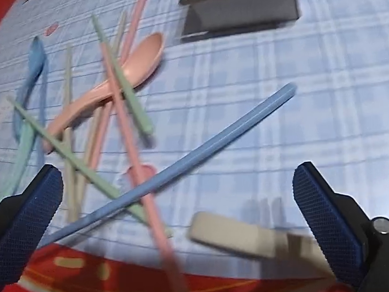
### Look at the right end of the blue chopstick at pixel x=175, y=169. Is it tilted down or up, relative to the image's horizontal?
up

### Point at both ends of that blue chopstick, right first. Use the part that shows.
x=295, y=86 and x=49, y=241

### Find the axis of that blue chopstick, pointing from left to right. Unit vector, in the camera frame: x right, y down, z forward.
x=0.83, y=-0.55, z=-0.05

